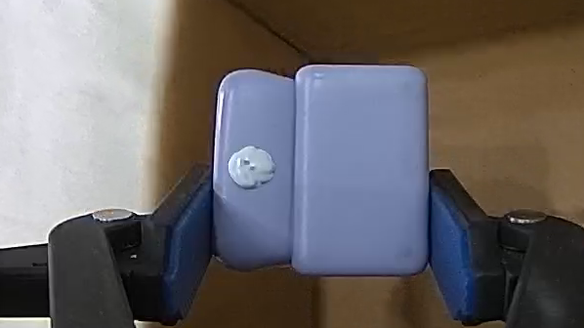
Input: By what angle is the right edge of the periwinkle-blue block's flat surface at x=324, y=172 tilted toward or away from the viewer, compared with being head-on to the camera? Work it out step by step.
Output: Normal (right, down, forward): [-0.12, -0.13, -0.98]
Result: Toward the viewer by 4 degrees
